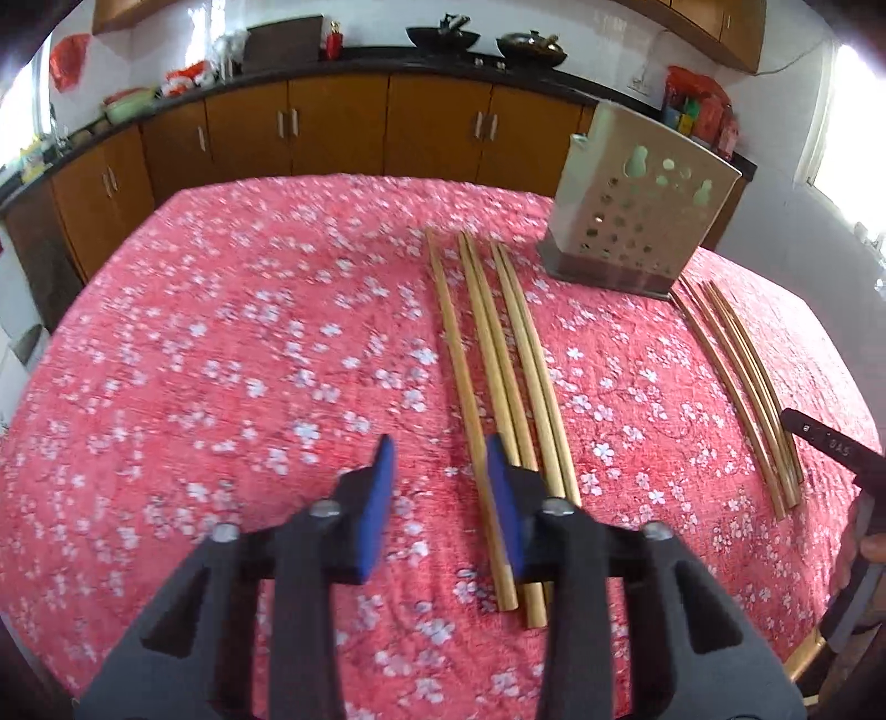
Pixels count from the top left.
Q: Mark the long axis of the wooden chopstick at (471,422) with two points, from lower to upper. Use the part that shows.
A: (508,610) and (430,232)
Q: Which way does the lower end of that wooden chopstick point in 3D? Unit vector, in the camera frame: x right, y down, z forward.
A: x=0.14, y=0.78, z=-0.61
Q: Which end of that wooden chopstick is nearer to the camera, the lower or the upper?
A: the lower end
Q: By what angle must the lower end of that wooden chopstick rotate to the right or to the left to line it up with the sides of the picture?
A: turn it to the left by 12 degrees
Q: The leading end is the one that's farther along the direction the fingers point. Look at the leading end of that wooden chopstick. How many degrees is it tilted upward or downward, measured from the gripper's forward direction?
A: upward by 36 degrees
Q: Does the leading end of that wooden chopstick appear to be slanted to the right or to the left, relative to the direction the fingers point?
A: to the left
